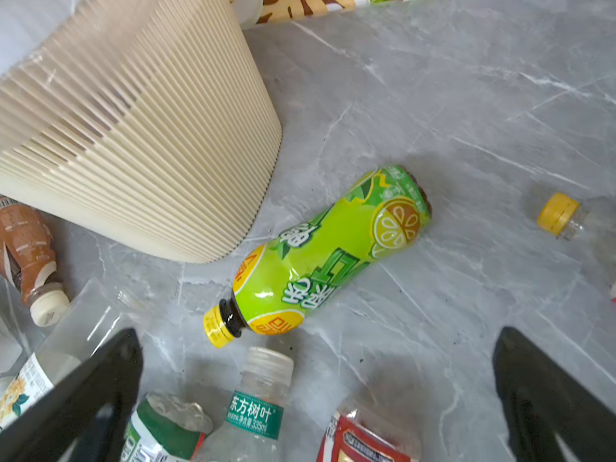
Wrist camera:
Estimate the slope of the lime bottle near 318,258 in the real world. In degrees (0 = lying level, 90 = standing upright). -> 1 deg
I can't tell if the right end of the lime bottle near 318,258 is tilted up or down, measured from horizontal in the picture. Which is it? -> up
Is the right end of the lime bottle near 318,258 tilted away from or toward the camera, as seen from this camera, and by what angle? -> toward the camera by 5 deg
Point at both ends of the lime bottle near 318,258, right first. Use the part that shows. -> 420,185 and 207,338
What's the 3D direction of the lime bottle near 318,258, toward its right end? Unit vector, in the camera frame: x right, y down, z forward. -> [0.84, -0.54, -0.06]
